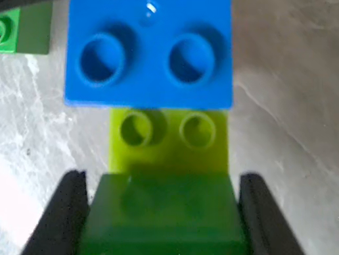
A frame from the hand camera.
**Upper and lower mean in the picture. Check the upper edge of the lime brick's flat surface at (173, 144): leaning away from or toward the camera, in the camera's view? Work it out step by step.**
Normal (right, down, forward): [0.00, 0.34, -0.94]
Result: Toward the camera

